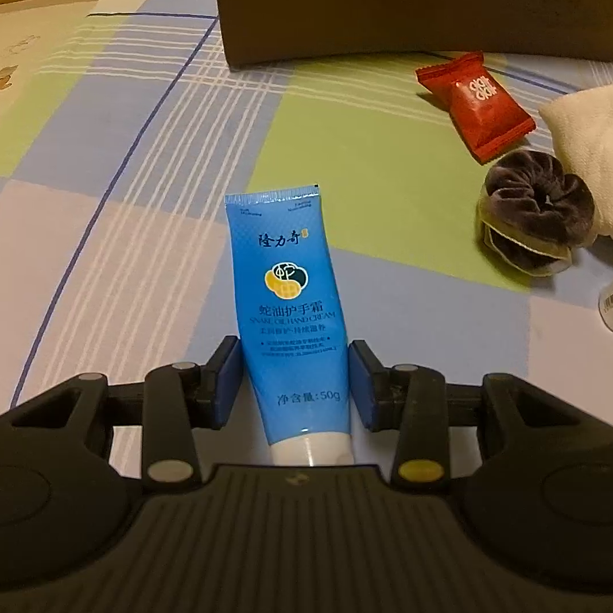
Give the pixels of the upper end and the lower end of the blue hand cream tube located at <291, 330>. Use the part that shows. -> <270, 189> and <313, 469>
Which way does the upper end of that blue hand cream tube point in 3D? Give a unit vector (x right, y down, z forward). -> [-0.16, -0.98, 0.15]
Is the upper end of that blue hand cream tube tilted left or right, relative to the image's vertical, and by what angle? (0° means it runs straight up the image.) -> left by 9°
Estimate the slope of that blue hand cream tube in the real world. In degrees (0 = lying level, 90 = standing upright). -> 11°
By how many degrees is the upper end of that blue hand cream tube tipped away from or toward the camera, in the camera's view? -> away by 6°
